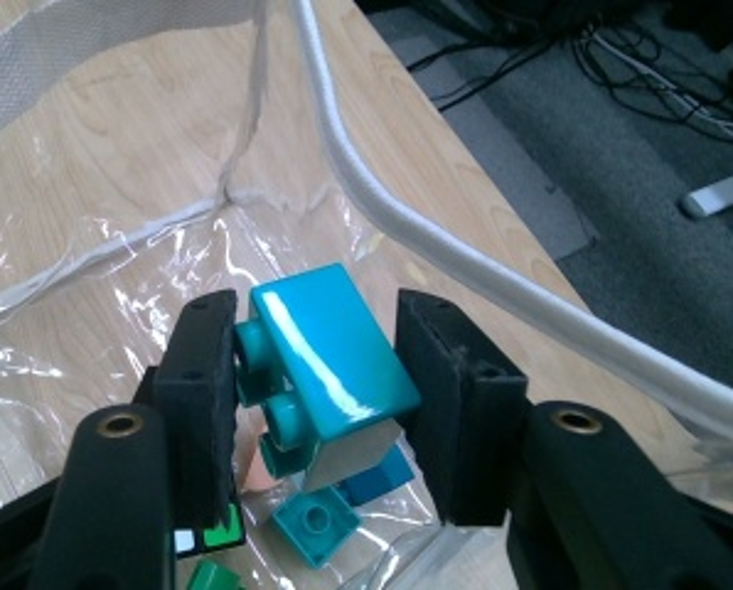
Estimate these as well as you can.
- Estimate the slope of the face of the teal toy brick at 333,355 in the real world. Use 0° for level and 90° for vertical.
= 12 degrees
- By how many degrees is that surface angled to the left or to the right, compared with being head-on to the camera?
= right by 12 degrees
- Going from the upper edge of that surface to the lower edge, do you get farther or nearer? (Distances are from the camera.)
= nearer
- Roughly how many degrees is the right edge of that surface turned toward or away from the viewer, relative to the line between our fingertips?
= away by 4 degrees
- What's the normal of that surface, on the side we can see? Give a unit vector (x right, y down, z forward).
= x=0.22, y=-0.59, z=-0.78
